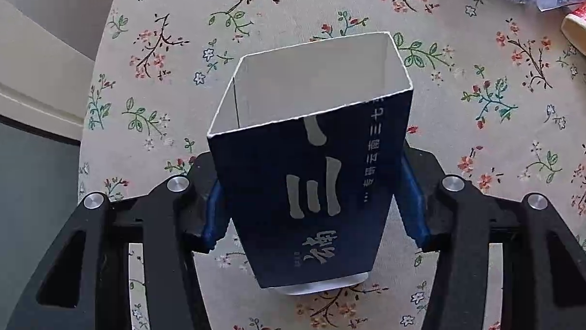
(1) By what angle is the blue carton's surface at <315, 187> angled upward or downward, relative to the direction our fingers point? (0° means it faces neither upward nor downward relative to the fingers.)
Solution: 5° down
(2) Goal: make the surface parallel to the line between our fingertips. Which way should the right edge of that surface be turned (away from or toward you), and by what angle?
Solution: turn it 10° toward me
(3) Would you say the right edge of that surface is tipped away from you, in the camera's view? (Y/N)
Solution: Y
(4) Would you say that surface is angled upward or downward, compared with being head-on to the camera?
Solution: down
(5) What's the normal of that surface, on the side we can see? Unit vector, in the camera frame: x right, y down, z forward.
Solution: (0.11, 0.66, -0.74)
